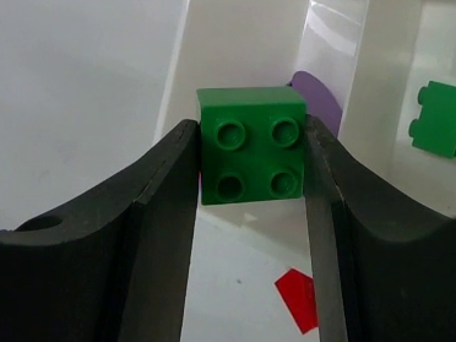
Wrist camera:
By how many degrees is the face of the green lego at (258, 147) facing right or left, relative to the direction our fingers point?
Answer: Right by 11 deg.
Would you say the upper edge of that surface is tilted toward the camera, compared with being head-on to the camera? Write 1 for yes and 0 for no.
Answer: 1
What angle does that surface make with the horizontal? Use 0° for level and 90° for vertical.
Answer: 48 deg.
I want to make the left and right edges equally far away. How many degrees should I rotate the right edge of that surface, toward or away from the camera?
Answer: Turn it toward the camera by 7 deg.
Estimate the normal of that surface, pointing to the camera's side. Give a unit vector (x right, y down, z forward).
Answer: [0.06, 0.36, -0.93]
